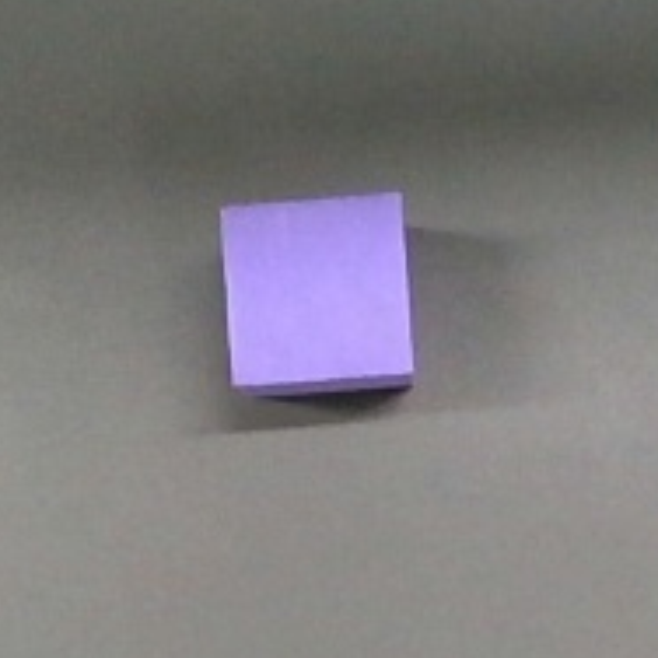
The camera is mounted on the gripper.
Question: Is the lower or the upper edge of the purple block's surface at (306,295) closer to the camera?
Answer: The lower edge.

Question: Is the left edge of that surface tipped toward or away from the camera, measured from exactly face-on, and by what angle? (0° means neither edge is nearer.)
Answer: 6° away from the camera.

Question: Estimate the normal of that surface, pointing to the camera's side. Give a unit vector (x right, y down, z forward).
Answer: [-0.09, -0.12, -0.99]

